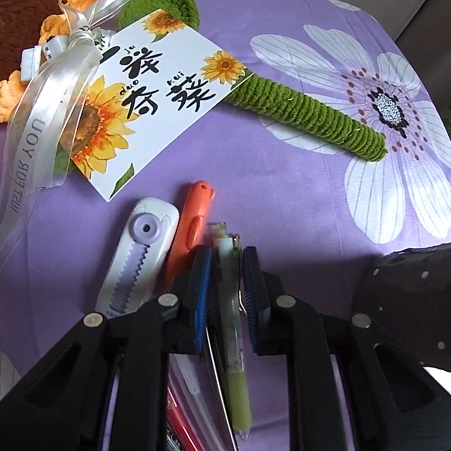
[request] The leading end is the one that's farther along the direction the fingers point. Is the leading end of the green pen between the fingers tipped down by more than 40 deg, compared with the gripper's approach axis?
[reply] no
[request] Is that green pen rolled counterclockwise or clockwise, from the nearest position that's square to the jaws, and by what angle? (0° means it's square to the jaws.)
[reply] 5 deg counterclockwise
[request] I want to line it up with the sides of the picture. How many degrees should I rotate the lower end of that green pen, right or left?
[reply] turn it 4 deg left
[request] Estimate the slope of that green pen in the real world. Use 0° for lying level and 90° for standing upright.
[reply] 1 deg
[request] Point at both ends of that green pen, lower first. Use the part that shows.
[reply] (240, 435) and (224, 224)
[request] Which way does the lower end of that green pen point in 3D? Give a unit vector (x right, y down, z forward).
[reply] x=0.06, y=0.98, z=-0.18
